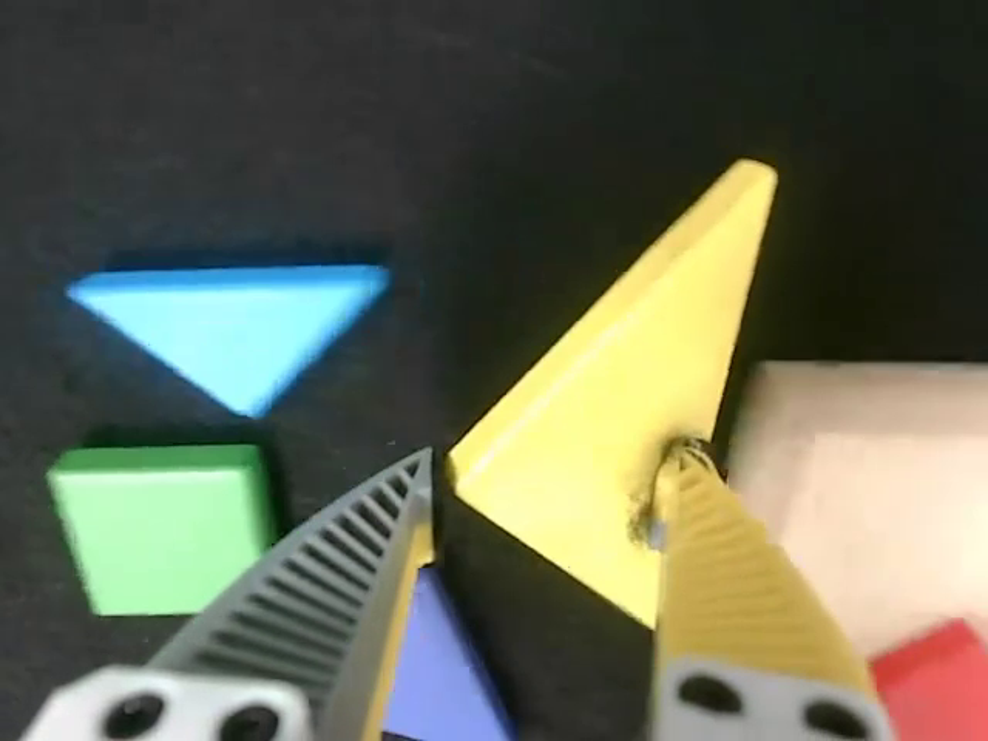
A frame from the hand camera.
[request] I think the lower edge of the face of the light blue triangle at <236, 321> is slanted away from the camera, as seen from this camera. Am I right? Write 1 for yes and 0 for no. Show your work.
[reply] Normal (right, down, forward): (-0.02, 0.48, -0.88)
Result: 1
